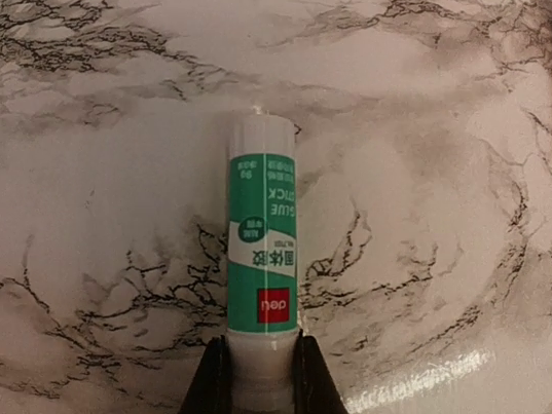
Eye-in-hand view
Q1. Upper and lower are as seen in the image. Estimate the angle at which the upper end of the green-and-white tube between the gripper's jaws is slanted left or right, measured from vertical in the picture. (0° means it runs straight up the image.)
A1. 0°

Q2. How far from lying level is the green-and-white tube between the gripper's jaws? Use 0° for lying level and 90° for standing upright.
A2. 2°

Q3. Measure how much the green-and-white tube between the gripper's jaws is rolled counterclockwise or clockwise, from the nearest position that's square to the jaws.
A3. 1° clockwise

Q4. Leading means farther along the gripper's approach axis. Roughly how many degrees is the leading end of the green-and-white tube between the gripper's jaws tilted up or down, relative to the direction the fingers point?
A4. 52° up

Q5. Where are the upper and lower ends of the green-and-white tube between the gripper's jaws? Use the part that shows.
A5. (x=263, y=115) and (x=262, y=411)

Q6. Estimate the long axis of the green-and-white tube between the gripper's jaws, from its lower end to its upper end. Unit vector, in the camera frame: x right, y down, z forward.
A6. (0.00, -0.99, 0.14)

